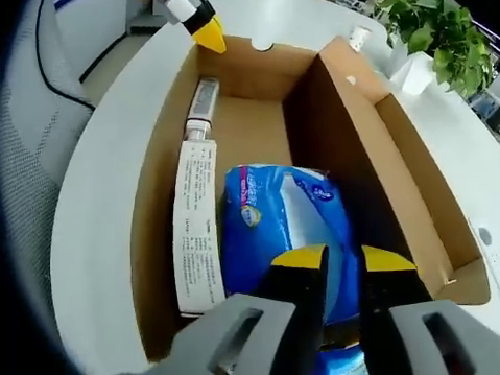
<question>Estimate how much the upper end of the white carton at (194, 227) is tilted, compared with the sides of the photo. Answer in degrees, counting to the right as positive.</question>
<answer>-1</answer>
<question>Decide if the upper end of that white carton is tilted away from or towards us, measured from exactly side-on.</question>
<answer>Away.</answer>
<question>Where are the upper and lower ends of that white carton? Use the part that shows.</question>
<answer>(200, 138) and (204, 316)</answer>
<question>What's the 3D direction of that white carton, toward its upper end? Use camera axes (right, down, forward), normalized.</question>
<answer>x=-0.07, y=-0.86, z=0.50</answer>
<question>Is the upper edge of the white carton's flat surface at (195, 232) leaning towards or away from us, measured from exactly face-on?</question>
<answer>Away.</answer>
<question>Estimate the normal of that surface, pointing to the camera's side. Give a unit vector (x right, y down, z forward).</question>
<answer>x=0.11, y=-0.51, z=-0.85</answer>
